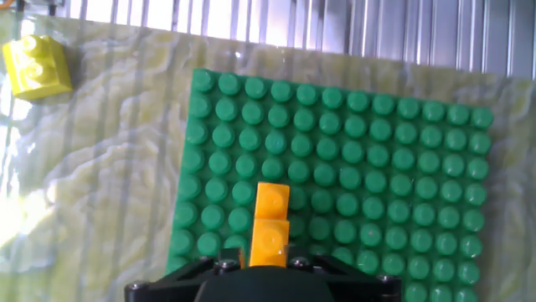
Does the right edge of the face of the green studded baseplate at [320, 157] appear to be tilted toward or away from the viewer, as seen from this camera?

away from the viewer

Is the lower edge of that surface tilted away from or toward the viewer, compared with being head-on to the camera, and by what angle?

toward the viewer by 4 degrees

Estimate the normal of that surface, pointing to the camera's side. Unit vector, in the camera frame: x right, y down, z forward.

[0.10, -0.08, -0.99]

